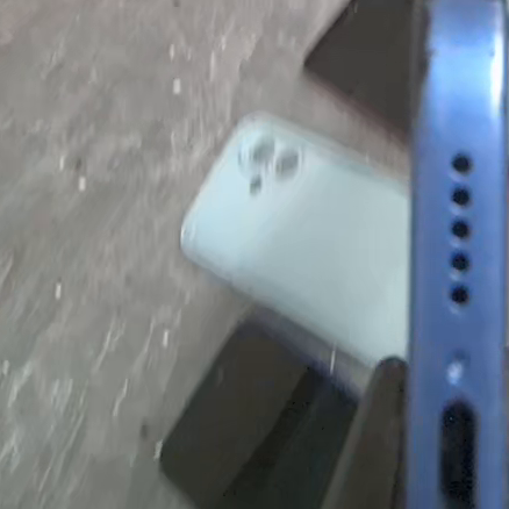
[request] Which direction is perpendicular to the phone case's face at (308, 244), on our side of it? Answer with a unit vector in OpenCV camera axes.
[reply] [-0.49, -0.33, -0.81]
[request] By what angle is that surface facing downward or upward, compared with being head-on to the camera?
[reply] up by 21 degrees
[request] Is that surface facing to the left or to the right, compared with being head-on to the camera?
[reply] left
